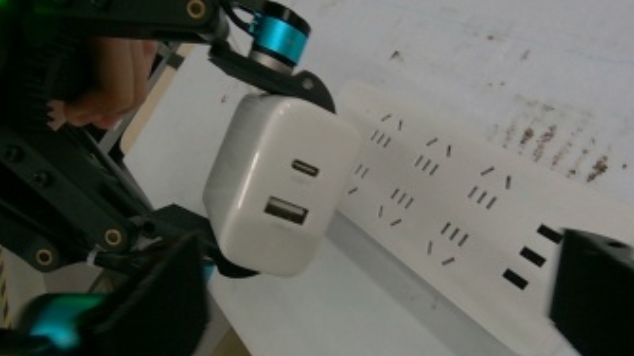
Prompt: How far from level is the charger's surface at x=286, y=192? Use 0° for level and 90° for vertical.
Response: 60°

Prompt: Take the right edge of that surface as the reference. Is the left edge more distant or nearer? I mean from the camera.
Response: nearer

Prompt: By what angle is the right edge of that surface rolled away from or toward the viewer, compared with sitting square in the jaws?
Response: 14° away

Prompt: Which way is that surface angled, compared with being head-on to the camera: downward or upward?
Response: down

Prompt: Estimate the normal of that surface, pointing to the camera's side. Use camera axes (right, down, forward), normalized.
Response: x=0.21, y=0.17, z=-0.96

